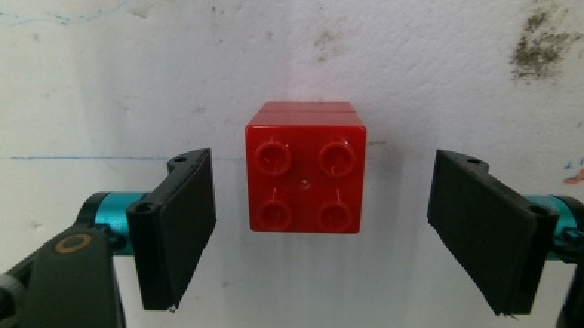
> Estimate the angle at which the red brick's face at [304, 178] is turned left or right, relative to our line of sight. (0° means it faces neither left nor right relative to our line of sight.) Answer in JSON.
{"direction": "left", "degrees": 1}
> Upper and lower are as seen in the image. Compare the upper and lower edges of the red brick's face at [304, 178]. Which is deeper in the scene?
lower
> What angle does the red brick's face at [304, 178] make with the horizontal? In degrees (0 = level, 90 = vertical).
4°
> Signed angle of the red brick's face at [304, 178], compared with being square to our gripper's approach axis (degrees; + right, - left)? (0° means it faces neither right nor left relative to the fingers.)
-4
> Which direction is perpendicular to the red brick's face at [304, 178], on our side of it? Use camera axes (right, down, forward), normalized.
x=-0.06, y=0.26, z=-0.96
